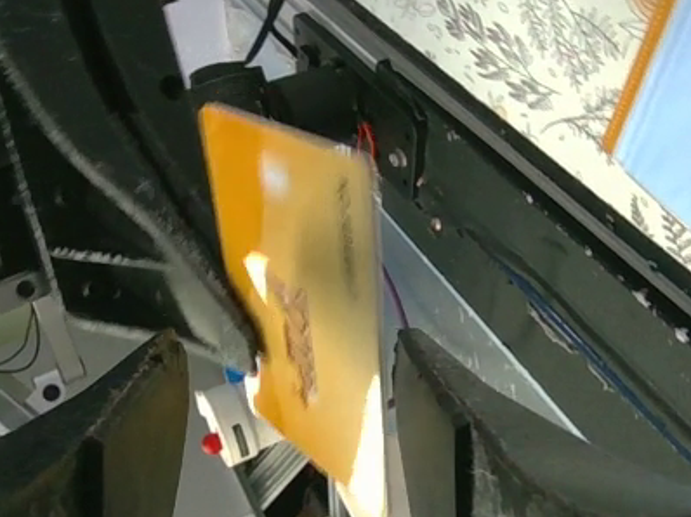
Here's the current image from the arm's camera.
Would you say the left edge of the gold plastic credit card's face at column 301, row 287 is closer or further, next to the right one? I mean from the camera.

Further.

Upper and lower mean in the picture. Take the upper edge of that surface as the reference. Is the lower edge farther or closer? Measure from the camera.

Farther.

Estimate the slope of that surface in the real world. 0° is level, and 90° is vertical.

14 degrees.

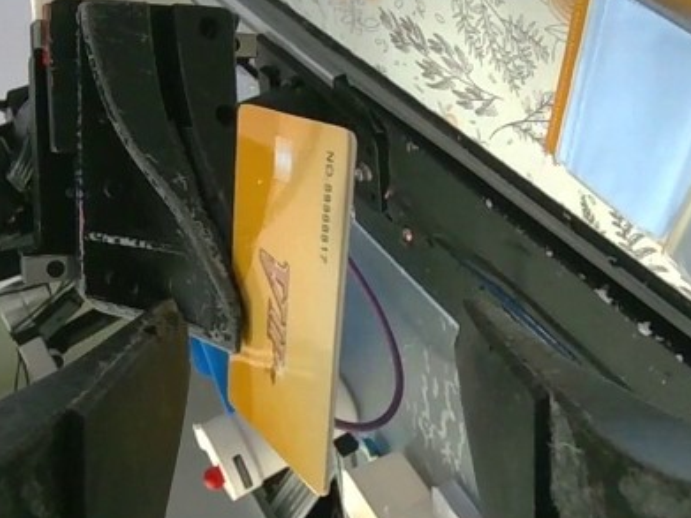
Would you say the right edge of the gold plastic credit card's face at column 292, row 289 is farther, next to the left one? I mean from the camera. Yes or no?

No.

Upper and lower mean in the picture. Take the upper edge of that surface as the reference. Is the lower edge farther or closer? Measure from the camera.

Farther.

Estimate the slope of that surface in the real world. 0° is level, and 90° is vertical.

22 degrees.

